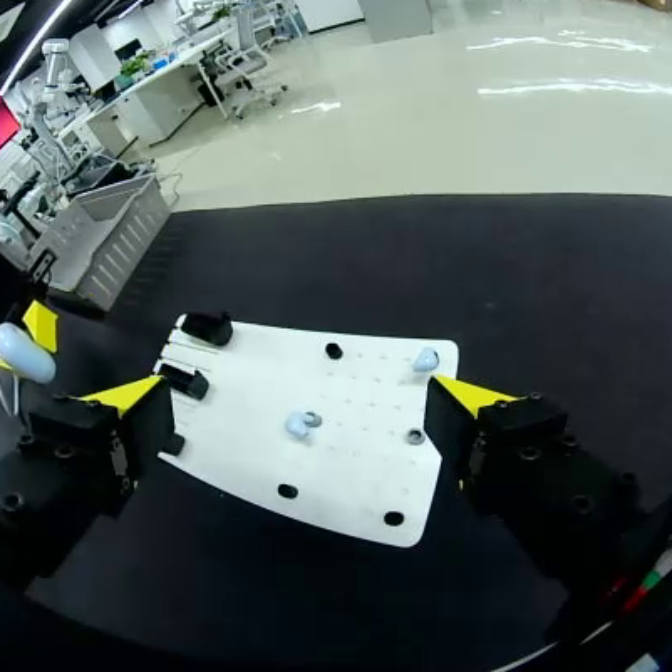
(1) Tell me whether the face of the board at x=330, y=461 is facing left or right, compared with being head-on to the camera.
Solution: left
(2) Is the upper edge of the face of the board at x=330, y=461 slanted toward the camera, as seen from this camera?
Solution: no
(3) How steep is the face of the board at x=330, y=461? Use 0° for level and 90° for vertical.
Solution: 0 degrees
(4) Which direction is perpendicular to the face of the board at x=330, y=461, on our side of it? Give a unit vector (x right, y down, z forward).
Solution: x=-0.31, y=-0.47, z=-0.83
